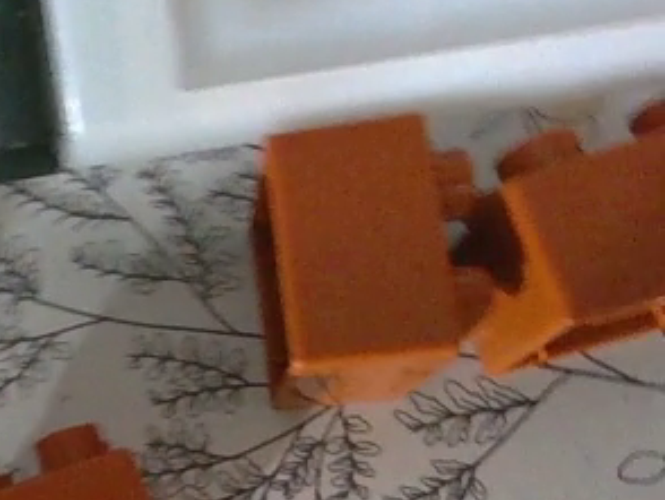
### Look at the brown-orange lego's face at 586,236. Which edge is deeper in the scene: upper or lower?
Upper.

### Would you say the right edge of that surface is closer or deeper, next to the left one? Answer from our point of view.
Deeper.

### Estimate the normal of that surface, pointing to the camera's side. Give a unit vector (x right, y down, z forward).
x=0.11, y=-0.32, z=-0.94

